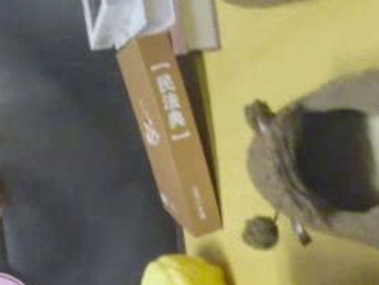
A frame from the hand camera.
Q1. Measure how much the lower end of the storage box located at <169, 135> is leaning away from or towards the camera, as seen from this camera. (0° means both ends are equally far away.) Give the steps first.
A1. Ends: lower <197, 235>; upper <139, 36>
Axis, upper to lower (right, down, forward): [0.23, 0.97, 0.12]
Result: 6 deg away

